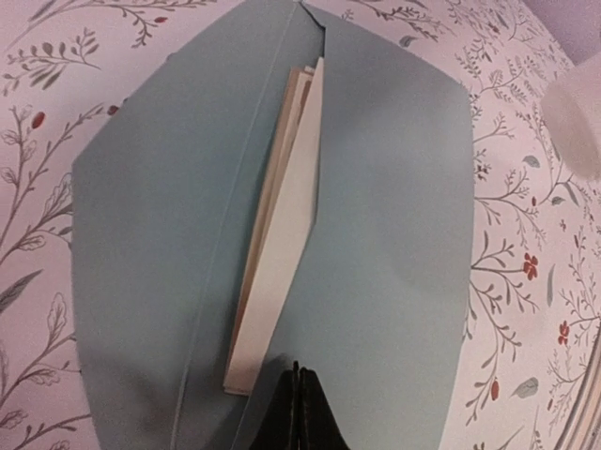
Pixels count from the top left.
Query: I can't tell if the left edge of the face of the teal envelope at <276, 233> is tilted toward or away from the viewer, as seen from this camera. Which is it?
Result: toward
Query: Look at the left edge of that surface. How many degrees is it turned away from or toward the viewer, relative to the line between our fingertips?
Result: toward by 16 degrees
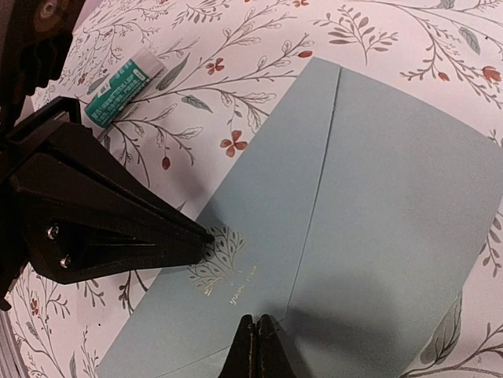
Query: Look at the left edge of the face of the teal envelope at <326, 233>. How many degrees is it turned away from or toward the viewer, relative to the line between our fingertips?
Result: away by 20 degrees
